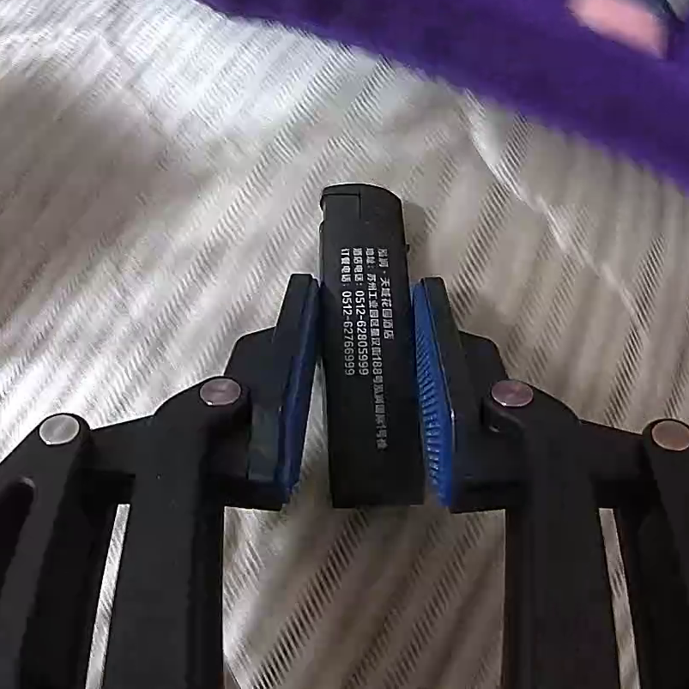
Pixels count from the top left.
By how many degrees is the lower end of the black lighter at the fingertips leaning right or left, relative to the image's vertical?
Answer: 4° right
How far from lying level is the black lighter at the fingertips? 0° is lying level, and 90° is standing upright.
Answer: 4°
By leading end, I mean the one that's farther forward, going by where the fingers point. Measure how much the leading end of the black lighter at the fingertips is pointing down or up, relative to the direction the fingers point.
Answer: 44° up
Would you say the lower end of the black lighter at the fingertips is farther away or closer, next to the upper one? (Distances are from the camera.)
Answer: closer
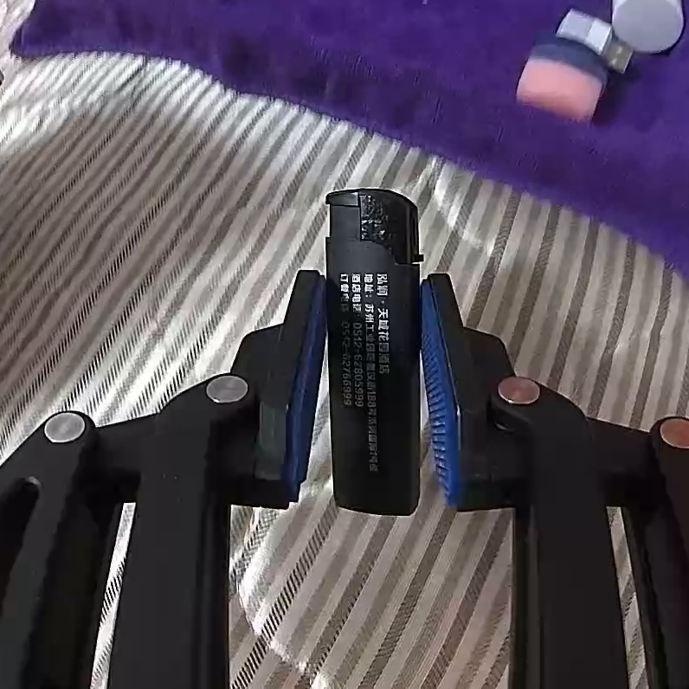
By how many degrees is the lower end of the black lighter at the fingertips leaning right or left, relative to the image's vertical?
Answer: 1° right
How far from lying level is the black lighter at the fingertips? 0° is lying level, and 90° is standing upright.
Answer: 20°
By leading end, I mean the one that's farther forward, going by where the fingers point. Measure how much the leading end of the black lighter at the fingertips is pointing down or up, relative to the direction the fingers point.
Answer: 57° up
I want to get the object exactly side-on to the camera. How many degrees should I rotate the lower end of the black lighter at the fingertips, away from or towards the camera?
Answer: turn it 3° towards the camera
